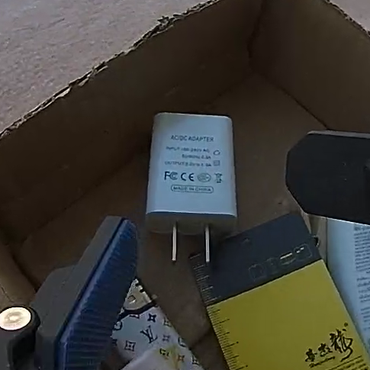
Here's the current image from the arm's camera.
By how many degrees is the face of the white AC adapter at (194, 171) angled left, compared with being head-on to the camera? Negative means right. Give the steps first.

Normal (right, down, forward): x=0.06, y=-0.45, z=-0.89
Result: -5

